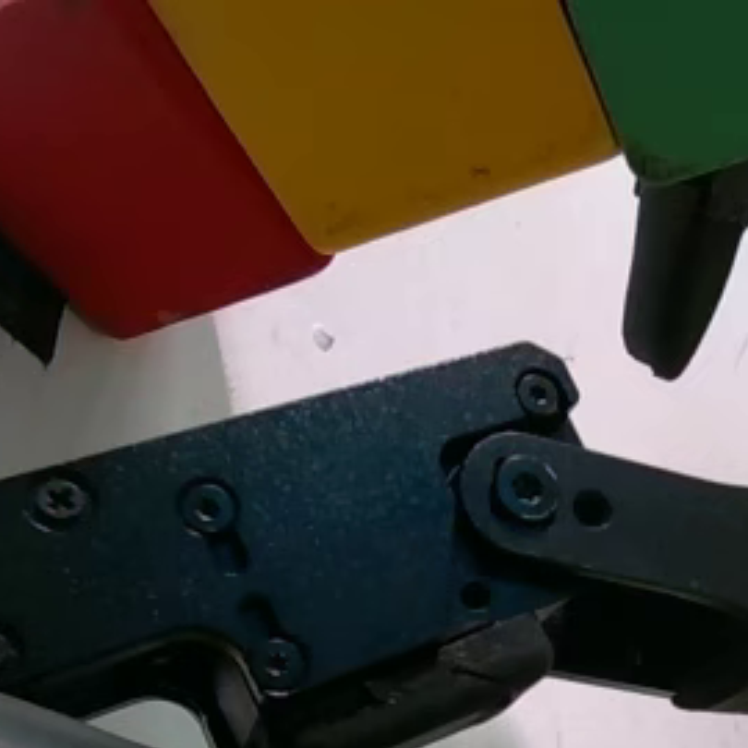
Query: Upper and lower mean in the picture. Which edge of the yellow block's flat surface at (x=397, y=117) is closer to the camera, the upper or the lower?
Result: the upper edge
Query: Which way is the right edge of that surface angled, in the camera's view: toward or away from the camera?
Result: toward the camera
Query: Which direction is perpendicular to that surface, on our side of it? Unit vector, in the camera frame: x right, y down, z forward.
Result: (-0.25, 0.63, -0.73)
